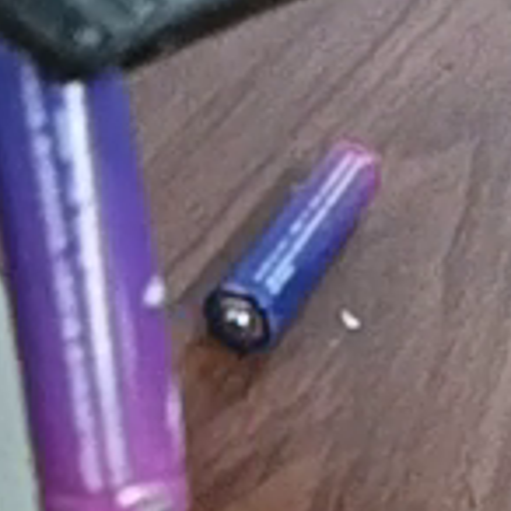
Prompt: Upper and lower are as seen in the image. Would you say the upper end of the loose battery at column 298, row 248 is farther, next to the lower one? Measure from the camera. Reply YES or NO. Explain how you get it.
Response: Ends: upper column 372, row 152; lower column 224, row 344
Axis, lower to upper (right, down, forward): x=0.44, y=-0.54, z=0.72
Result: YES

